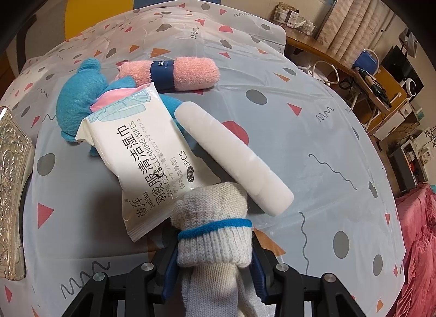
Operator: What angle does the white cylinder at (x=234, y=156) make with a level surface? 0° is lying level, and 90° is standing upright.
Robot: 4 deg.
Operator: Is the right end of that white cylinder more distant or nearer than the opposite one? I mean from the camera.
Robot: Nearer.
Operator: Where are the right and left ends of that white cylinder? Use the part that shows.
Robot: (x=286, y=209) and (x=178, y=106)
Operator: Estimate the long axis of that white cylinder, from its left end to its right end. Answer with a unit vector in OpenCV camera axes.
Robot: [0.70, 0.68, -0.21]
